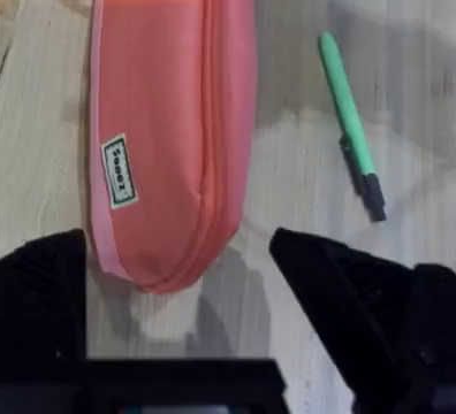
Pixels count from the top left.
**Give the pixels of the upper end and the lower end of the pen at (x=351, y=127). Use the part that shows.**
(x=324, y=32) and (x=377, y=221)

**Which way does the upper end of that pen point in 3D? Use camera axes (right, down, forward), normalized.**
(-0.19, -0.97, 0.16)

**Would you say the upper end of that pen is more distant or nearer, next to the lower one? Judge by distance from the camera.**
more distant

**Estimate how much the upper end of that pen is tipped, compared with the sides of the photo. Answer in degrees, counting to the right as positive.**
-15

